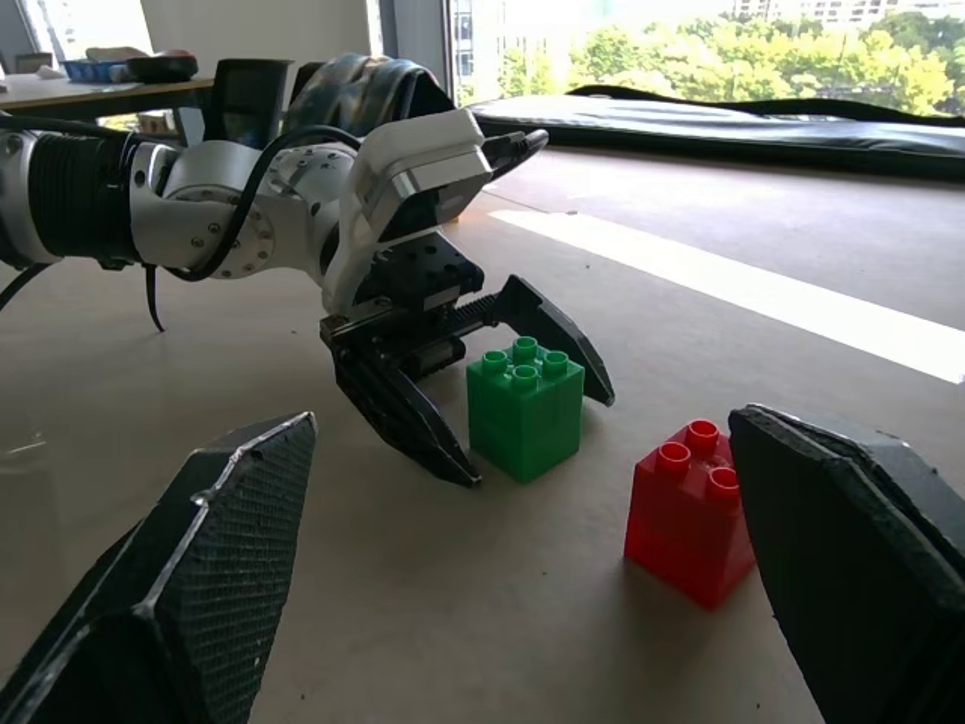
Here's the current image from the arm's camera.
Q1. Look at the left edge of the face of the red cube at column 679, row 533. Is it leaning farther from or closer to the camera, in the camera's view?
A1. Farther from the camera.

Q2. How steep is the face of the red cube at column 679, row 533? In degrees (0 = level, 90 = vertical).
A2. 88 deg.

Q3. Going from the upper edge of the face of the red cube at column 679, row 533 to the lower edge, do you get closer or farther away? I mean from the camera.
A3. Farther away.

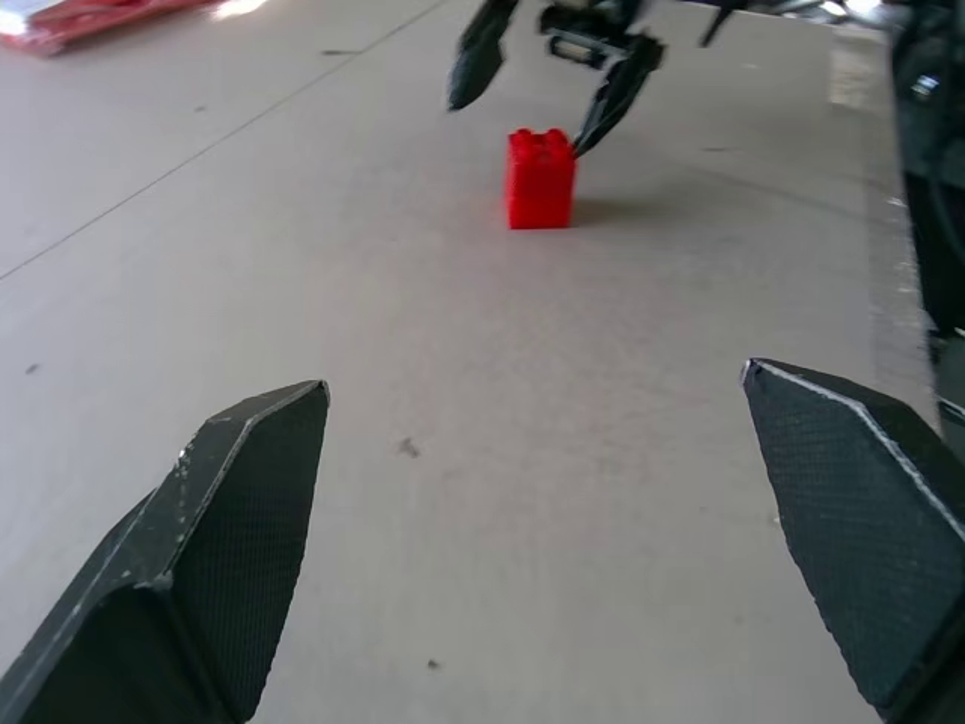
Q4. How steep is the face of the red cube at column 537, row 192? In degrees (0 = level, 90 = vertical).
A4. 88 deg.

